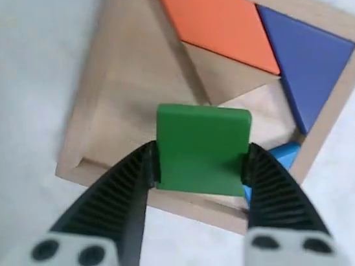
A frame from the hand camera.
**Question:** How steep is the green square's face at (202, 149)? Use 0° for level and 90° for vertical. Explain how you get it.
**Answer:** Normal (right, down, forward): (0.00, 0.42, -0.91)
Up: (-0.01, 0.35, -0.94)
Result: 4°

